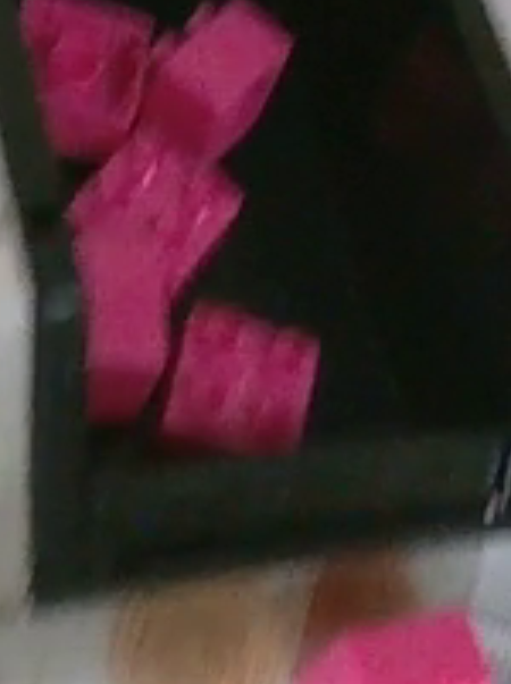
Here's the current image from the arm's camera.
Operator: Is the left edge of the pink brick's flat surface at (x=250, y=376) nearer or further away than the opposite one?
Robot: nearer
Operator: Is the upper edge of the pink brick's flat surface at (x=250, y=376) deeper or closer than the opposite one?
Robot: deeper
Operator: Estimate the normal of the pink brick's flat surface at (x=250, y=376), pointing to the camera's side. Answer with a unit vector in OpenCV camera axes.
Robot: [0.33, -0.49, -0.81]
